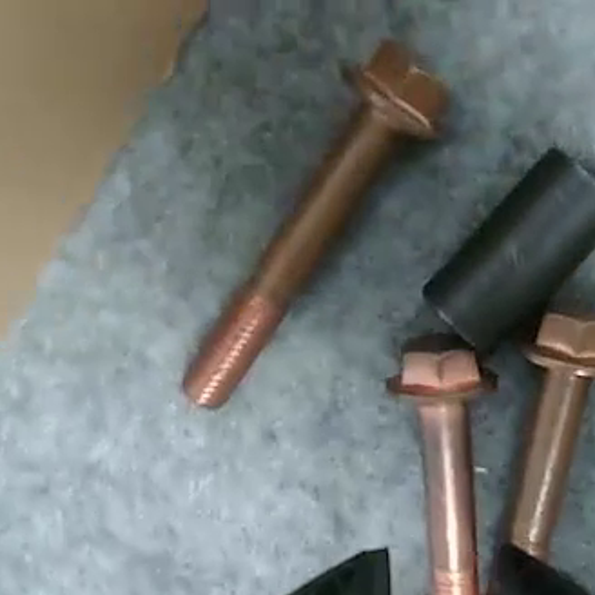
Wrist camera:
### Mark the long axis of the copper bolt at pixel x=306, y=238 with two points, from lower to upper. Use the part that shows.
x=195, y=403 and x=422, y=63

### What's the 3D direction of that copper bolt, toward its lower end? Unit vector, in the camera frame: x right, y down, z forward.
[-0.54, 0.78, 0.31]

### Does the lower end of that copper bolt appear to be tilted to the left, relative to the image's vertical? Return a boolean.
True

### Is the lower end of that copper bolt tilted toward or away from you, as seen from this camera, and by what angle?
Away from me by 16°.

